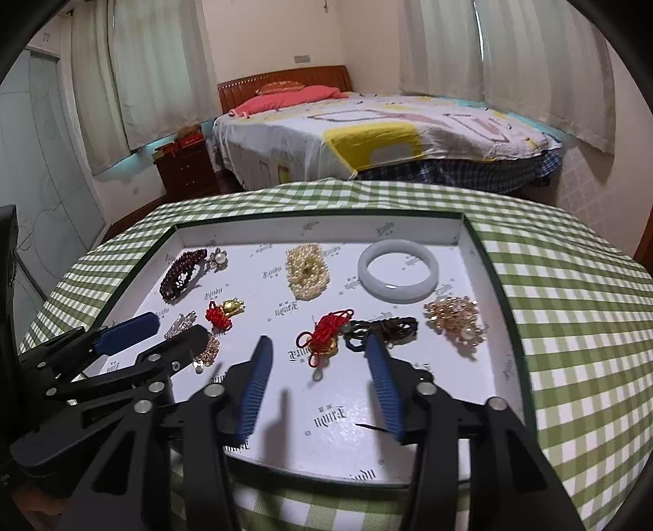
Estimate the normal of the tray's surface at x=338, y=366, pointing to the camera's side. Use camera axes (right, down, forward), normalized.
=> (-0.12, -0.75, -0.65)
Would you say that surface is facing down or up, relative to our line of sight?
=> Up
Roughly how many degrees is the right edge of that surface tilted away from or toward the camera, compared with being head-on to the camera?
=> Toward the camera by 5 deg
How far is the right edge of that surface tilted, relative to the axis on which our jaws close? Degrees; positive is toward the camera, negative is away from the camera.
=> 8
